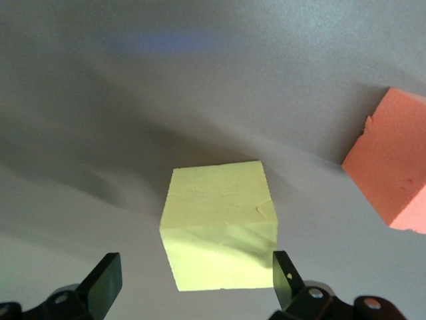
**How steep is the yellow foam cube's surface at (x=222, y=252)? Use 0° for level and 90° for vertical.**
1 degree

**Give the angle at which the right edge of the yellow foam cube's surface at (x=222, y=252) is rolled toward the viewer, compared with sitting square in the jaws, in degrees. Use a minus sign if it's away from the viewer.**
2

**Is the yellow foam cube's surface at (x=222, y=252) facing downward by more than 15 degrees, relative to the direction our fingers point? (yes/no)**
yes

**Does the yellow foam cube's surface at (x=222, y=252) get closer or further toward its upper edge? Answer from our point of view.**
closer

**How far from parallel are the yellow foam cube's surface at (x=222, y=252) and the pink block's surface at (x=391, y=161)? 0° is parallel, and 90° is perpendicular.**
86 degrees

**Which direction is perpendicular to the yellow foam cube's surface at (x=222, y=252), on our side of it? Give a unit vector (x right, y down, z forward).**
[-0.02, 0.51, -0.86]

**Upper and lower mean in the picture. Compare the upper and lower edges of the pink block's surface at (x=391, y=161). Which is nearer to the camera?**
lower

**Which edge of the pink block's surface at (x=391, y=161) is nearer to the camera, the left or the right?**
right

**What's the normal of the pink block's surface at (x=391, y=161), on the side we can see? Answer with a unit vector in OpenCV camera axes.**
[-0.97, -0.20, -0.17]

